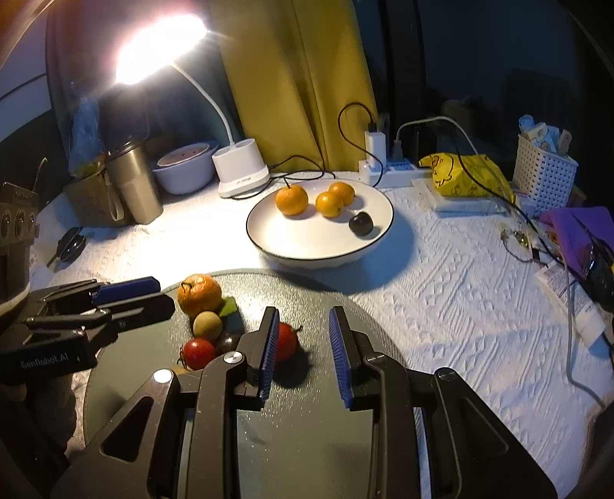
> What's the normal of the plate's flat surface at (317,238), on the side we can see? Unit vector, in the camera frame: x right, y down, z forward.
[-0.15, -0.74, -0.66]
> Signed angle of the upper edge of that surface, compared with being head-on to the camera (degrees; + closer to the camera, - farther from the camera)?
-51
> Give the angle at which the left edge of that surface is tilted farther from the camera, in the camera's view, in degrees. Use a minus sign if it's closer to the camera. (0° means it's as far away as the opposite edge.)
11
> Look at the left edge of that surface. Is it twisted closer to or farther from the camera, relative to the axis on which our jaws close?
farther from the camera
